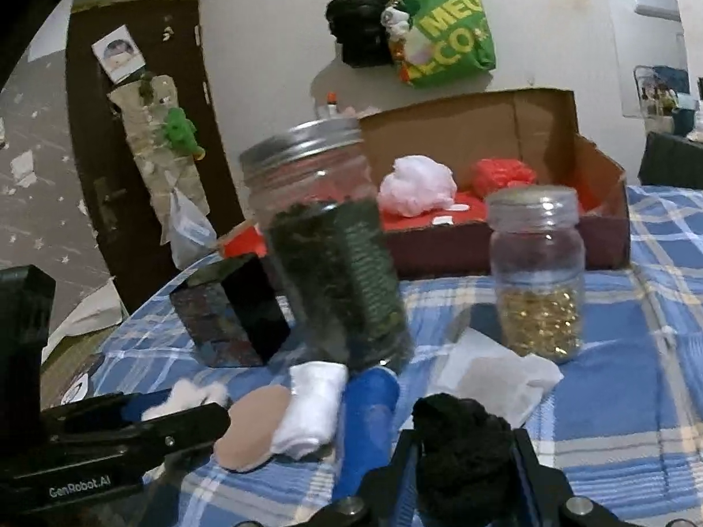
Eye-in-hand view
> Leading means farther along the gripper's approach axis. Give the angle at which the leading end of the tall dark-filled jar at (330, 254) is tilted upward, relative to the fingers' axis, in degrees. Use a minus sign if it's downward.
-68
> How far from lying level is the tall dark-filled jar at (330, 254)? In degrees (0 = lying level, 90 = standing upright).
89 degrees.
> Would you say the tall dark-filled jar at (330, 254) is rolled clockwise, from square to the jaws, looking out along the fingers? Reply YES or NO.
NO
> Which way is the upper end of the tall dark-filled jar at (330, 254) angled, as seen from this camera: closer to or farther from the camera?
Closer to the camera.
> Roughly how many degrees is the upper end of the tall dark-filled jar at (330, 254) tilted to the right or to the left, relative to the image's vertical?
To the left by 19 degrees.
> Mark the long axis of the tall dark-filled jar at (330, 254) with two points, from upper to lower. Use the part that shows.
(291, 128) and (378, 379)
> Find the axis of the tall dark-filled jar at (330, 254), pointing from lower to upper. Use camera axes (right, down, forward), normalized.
x=-0.32, y=-0.90, z=-0.30
